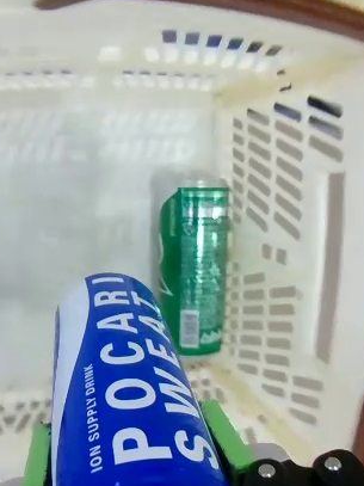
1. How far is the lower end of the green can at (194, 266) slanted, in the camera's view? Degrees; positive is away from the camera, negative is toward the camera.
11
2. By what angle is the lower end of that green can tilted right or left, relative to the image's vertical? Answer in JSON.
{"direction": "left", "degrees": 1}
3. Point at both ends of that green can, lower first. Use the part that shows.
(192, 356) and (195, 175)
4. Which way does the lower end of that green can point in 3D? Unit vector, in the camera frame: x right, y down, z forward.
[-0.01, 0.99, 0.13]
